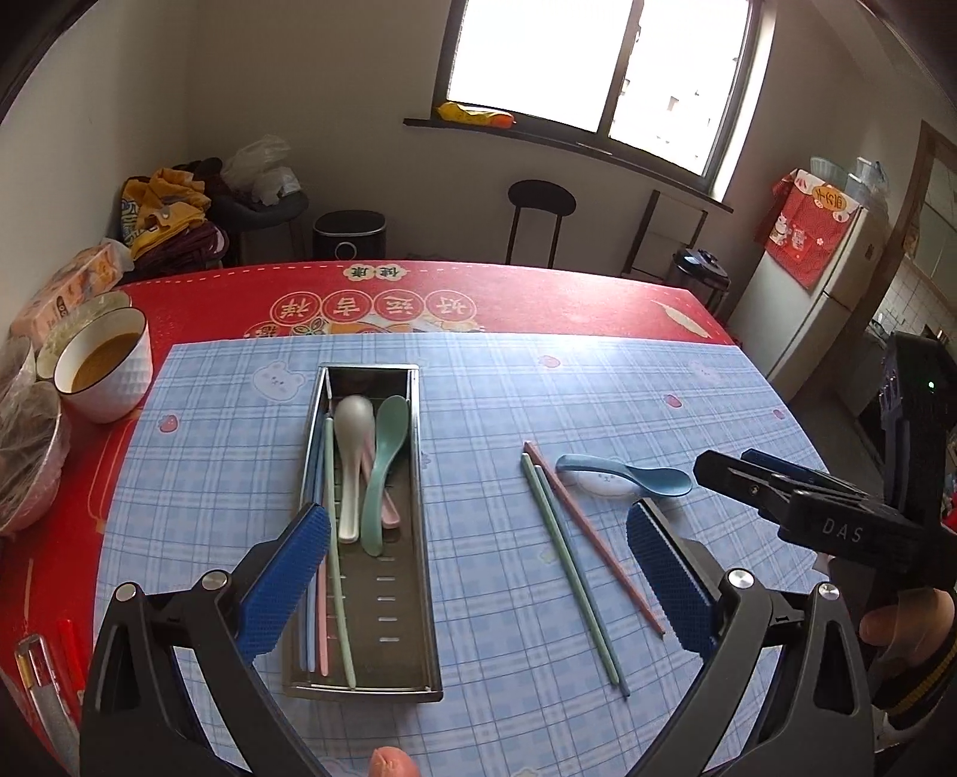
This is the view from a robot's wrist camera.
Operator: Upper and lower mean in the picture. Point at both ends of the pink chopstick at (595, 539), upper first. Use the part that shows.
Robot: (525, 441) and (662, 636)
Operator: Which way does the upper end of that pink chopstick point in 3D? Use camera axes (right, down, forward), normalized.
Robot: (-0.48, -0.68, 0.55)
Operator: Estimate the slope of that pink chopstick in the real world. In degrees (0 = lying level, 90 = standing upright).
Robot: 1 degree.
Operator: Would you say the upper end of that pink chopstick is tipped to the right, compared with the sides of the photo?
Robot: No.
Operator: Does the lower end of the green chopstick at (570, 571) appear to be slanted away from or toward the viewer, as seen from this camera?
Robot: Toward the viewer.
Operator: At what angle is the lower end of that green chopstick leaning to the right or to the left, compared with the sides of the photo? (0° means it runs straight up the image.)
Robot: To the right by 22 degrees.
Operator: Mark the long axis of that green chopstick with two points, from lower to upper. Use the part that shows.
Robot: (616, 686) and (522, 454)
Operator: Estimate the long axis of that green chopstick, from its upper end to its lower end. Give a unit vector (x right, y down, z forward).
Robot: (0.28, 0.71, -0.64)
